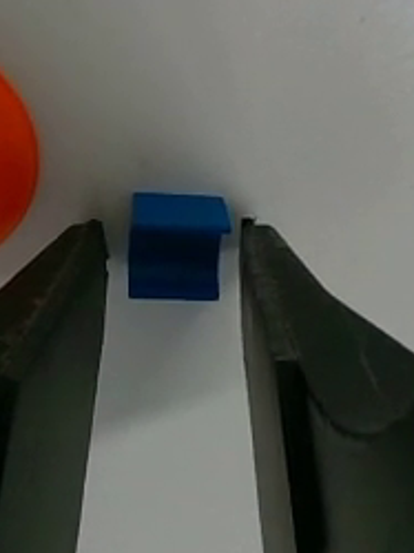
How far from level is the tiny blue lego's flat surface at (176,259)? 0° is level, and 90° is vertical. 4 deg.
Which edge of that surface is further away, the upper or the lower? Lower.
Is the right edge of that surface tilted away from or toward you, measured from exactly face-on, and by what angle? Away by 2 deg.
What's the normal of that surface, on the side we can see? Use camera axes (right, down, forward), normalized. (0.06, 0.59, -0.81)
